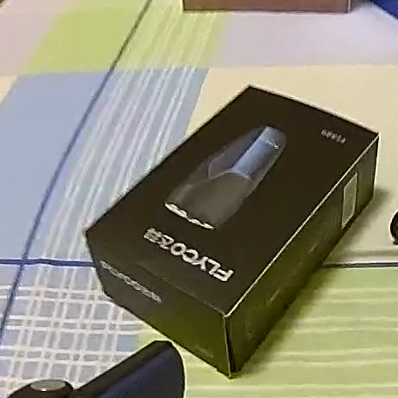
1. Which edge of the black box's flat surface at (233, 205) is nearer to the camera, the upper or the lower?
lower
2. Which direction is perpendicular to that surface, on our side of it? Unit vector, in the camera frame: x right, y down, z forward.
x=-0.12, y=-0.69, z=-0.71
